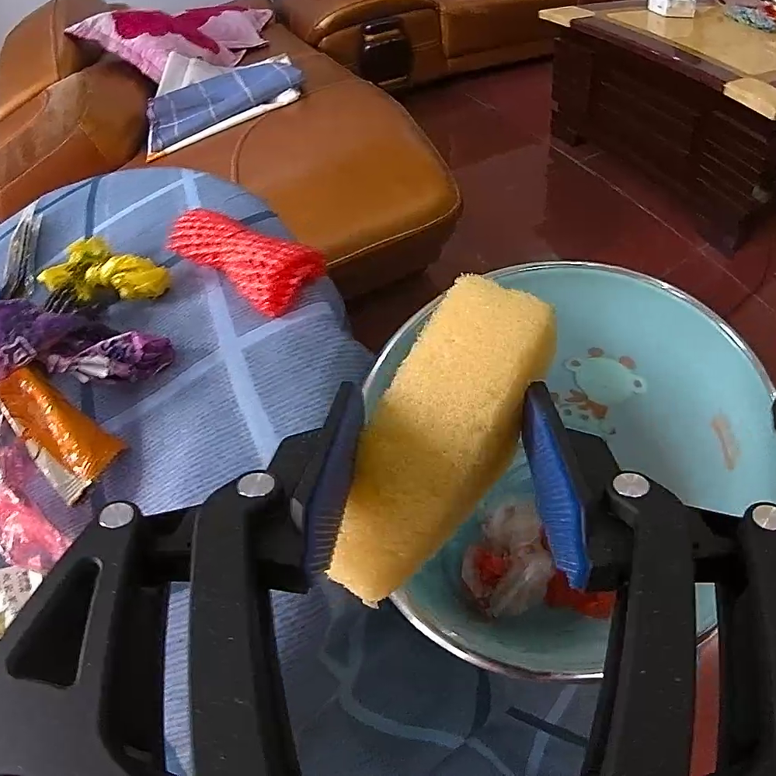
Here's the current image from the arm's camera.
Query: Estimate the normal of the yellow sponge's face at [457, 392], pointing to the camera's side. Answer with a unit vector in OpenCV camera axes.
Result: [-0.23, -0.23, -0.94]
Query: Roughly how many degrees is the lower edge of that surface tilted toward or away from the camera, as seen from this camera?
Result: Toward the camera by 13 degrees
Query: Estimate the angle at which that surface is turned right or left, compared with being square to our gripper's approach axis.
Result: Left by 11 degrees
